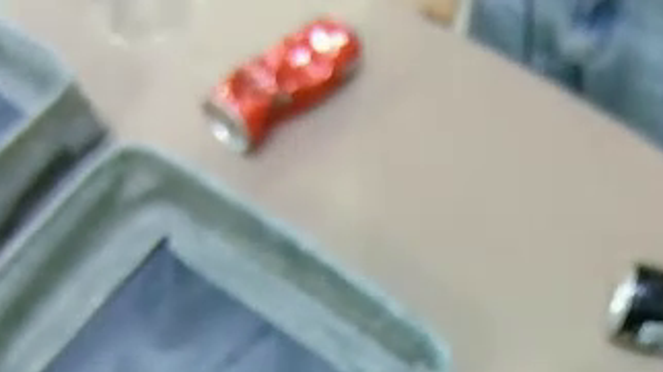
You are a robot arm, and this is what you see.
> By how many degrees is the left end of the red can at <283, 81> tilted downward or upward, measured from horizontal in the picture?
35° down
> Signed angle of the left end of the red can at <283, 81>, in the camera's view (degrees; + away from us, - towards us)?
-28
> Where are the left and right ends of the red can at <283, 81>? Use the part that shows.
<213, 132> and <355, 33>
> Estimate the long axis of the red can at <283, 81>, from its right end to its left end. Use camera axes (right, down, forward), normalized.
x=-0.69, y=0.58, z=-0.43
